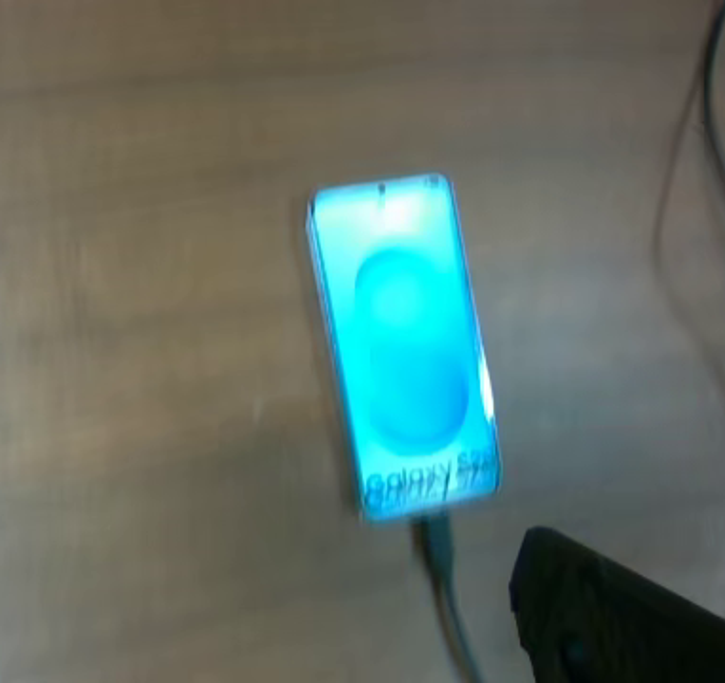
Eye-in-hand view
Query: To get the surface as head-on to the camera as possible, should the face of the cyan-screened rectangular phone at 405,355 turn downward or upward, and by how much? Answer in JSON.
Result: {"turn": "down", "degrees": 2}
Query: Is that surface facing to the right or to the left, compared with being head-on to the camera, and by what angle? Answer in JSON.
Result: {"direction": "right", "degrees": 27}
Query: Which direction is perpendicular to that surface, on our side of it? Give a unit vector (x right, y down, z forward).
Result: [0.39, -0.05, -0.92]
